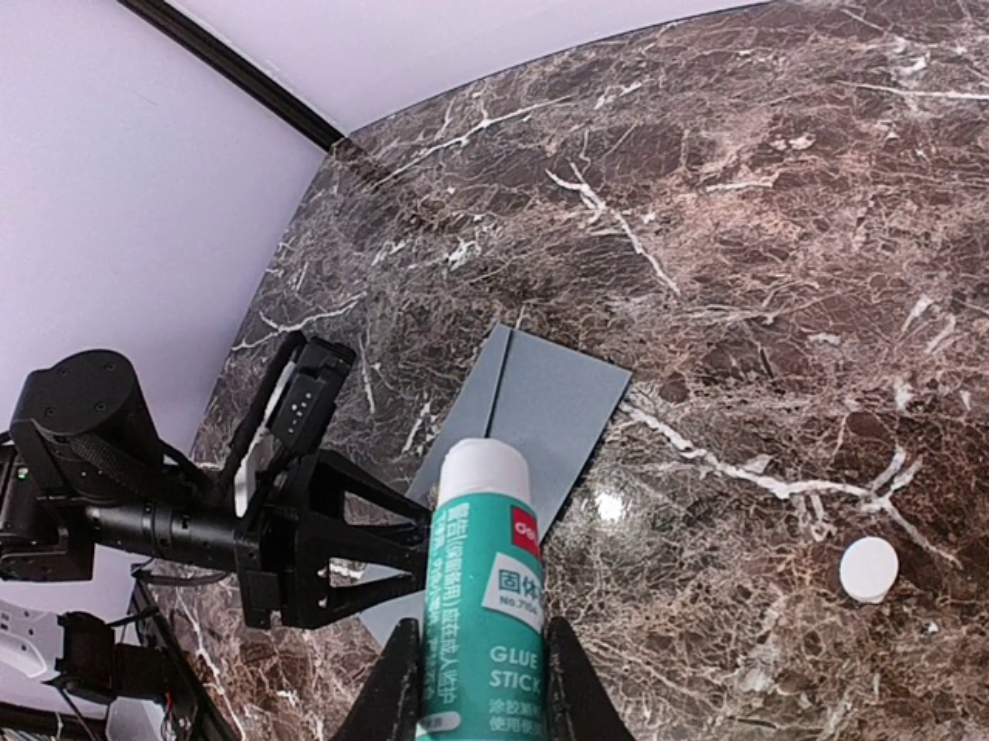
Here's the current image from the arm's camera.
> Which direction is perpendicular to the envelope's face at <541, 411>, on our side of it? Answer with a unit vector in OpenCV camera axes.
x=-0.59, y=-0.39, z=-0.70
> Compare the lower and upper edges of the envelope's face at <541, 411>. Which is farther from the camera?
upper
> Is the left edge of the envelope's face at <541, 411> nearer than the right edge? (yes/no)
no
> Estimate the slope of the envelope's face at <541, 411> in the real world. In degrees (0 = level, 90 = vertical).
0 deg
